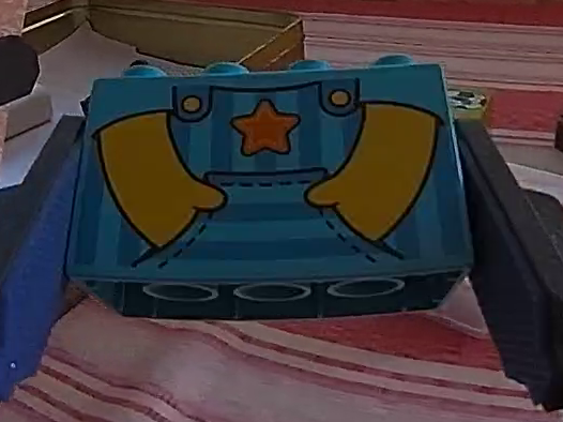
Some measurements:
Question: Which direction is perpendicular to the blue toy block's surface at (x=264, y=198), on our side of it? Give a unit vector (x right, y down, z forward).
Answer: x=-0.06, y=-0.29, z=-0.96

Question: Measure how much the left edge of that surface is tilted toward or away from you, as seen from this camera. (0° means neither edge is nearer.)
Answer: Away by 5°

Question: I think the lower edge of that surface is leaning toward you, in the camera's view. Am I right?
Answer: Yes

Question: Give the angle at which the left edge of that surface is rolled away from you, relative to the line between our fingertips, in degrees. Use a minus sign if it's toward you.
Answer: 5

